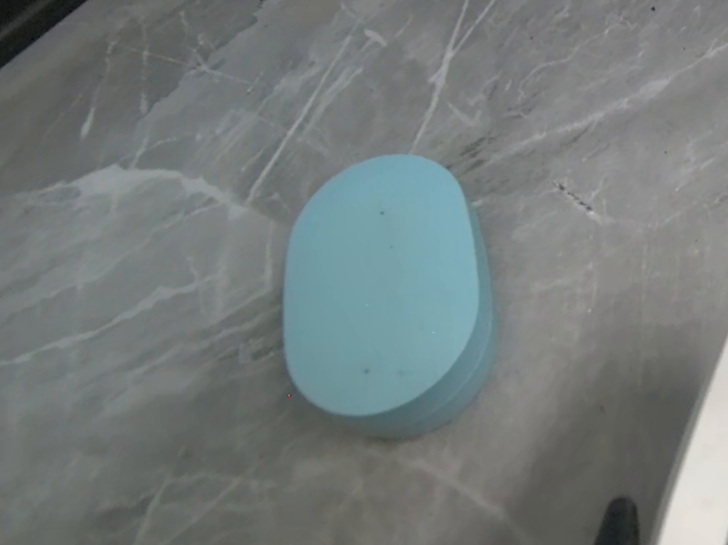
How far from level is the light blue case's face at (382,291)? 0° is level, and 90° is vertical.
1 degree
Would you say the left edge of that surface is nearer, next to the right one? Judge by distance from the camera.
no
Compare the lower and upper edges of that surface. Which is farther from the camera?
the upper edge
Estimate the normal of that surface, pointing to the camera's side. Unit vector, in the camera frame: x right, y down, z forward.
x=-0.38, y=-0.45, z=-0.81
